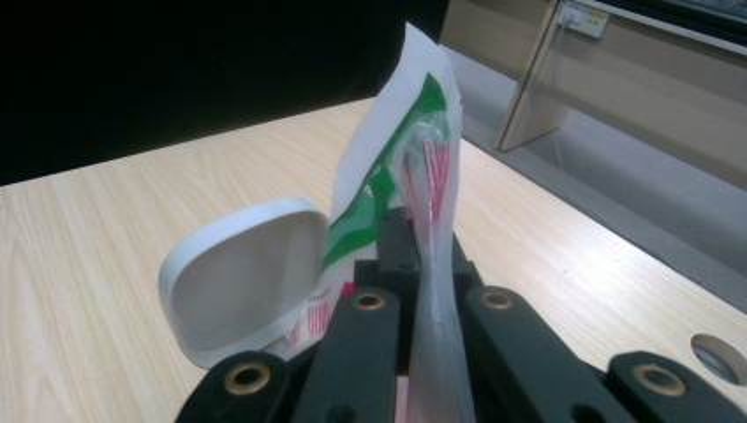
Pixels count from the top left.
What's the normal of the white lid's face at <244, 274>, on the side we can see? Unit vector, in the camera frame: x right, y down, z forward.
[0.65, 0.58, -0.49]
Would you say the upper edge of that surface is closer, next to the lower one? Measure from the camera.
yes
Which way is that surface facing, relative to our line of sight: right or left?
right
